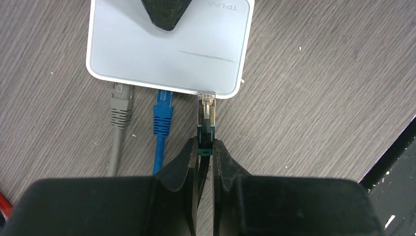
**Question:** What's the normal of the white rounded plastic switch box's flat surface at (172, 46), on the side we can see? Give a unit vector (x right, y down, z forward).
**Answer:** (0.00, 0.13, -0.99)

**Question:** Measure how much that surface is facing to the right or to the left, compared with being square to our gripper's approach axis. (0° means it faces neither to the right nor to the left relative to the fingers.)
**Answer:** 0°

